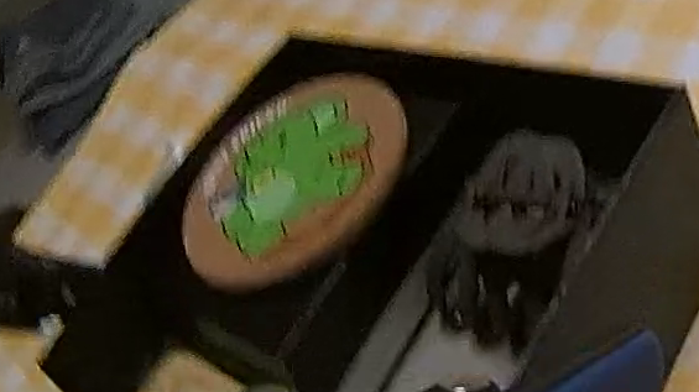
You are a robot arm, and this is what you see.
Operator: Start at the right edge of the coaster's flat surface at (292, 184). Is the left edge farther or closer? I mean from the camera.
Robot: farther
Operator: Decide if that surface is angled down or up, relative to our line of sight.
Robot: up
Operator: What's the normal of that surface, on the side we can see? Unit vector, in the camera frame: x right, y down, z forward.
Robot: (-0.47, -0.67, -0.57)
